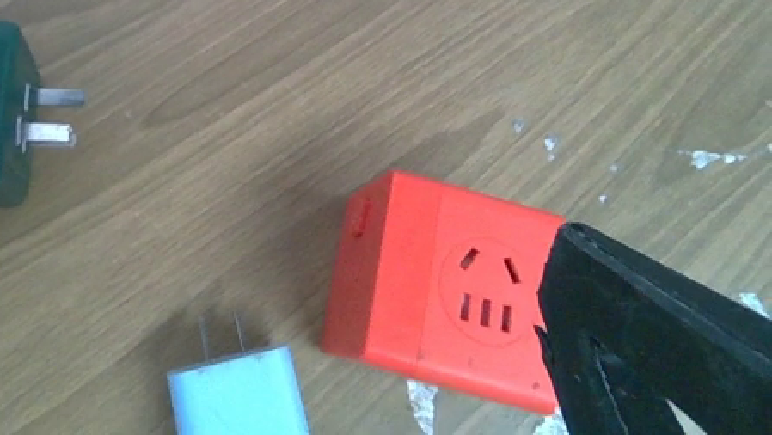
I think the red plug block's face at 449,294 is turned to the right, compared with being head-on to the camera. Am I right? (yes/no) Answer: Yes
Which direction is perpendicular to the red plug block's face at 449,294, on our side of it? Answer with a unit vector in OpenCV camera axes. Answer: [0.28, -0.14, -0.95]
